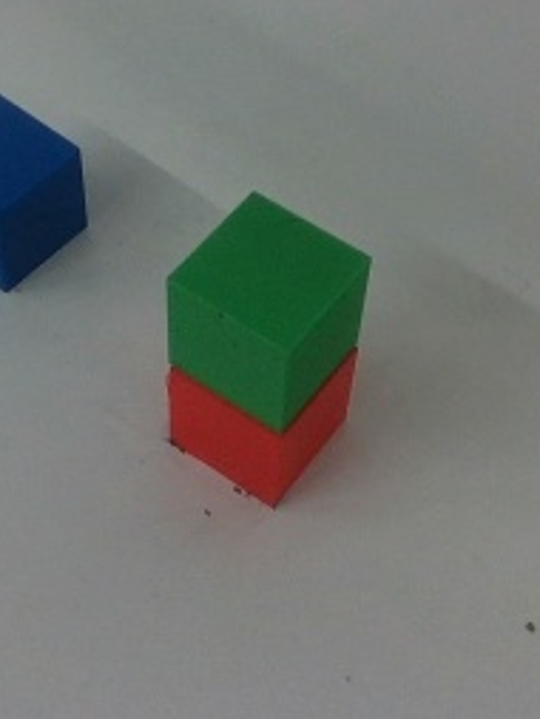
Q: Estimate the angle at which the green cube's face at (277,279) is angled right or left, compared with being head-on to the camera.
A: Right by 4°
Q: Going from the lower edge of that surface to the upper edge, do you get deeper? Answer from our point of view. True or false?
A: True
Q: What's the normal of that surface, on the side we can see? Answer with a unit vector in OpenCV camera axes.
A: (0.05, -0.52, -0.85)
